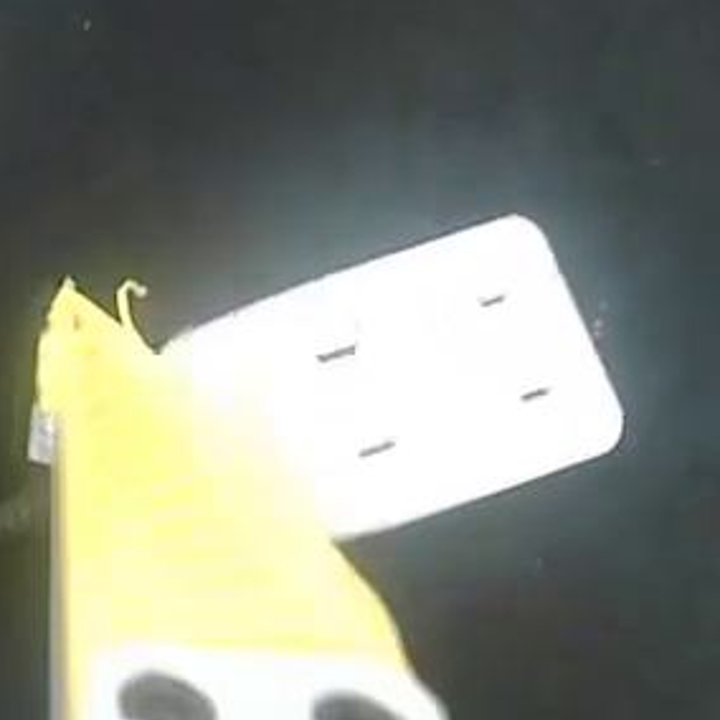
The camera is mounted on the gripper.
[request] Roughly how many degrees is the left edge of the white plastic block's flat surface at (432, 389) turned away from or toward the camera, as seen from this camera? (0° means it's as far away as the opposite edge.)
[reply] Toward by 26 degrees.
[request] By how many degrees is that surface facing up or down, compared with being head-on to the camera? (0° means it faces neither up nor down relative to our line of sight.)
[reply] Up by 4 degrees.
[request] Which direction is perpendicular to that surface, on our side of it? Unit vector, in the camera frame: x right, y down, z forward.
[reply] x=0.39, y=-0.08, z=-0.92
